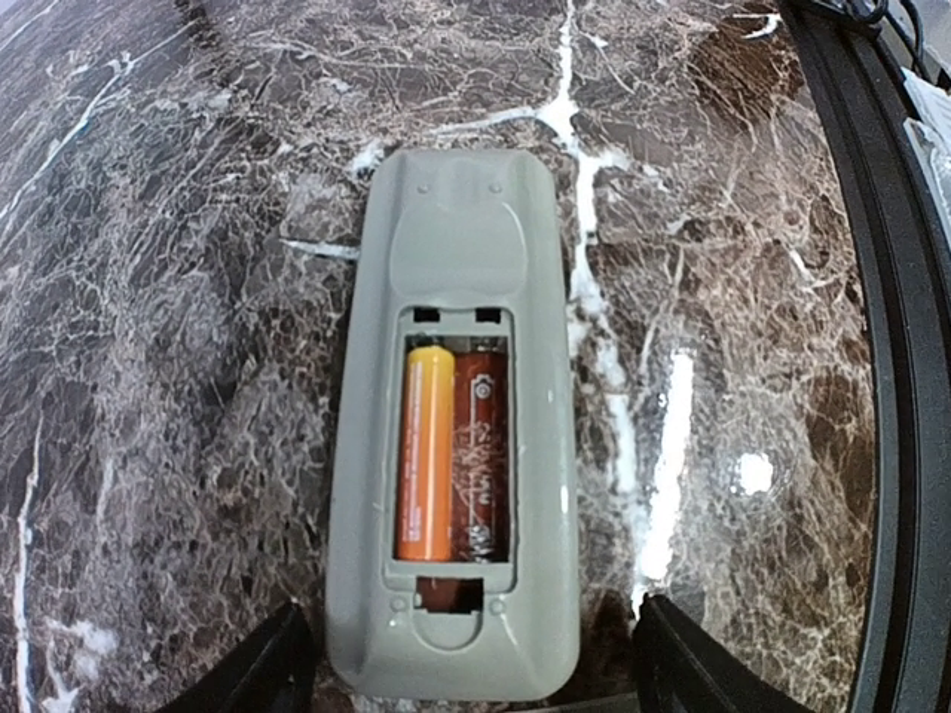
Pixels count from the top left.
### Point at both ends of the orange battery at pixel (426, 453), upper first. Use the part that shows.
(429, 346) and (423, 560)

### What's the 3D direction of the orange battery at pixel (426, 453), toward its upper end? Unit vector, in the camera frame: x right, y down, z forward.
[0.00, -0.91, 0.41]

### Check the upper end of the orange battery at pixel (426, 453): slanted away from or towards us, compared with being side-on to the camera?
Away from us.

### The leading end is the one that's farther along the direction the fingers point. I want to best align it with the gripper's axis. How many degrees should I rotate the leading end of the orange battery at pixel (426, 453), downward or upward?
Turn it downward by 42 deg.

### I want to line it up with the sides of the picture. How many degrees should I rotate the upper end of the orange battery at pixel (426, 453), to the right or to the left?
Turn it to the left by 2 deg.

